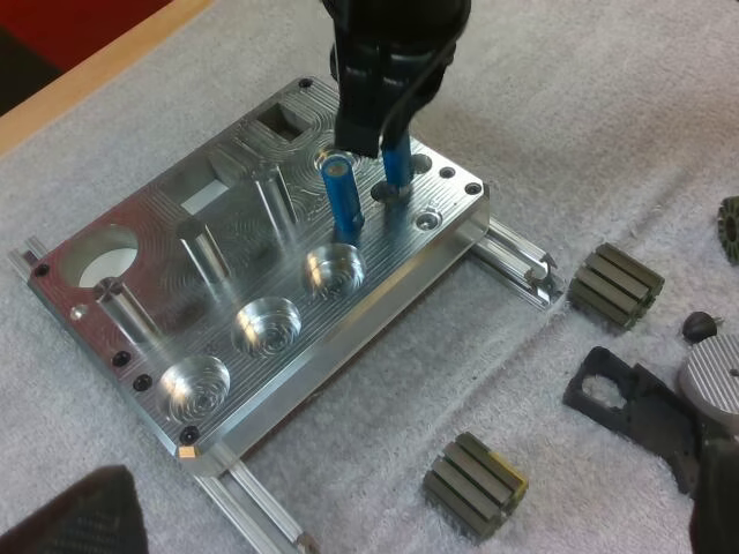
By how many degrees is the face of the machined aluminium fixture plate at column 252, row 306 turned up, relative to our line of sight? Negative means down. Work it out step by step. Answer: Normal (right, down, forward): (-0.13, -0.54, -0.83)
Result: 32
